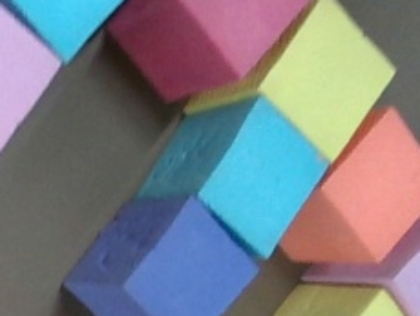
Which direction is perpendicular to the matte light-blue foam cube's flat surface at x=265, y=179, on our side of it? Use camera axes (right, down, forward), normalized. (0.63, -0.08, -0.78)
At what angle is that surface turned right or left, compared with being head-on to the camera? 42° right
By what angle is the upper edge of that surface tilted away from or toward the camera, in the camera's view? 3° away from the camera
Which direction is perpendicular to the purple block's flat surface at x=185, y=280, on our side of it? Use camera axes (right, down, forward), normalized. (0.62, -0.09, -0.78)
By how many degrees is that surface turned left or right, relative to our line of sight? 37° right
